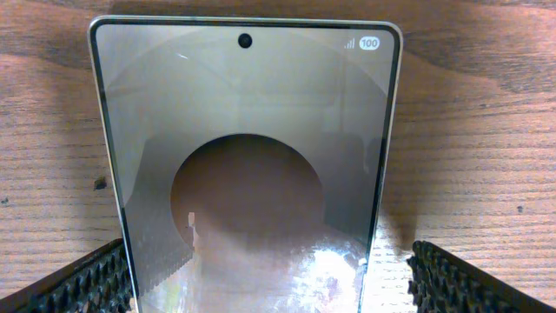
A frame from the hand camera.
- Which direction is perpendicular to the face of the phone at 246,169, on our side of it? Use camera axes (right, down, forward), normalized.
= (0.04, 0.33, -0.94)
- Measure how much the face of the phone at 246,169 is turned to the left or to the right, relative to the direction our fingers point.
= 3 deg right
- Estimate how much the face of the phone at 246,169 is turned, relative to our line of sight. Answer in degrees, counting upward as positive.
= -22
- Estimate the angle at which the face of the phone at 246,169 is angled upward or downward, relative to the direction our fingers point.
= 7 deg up
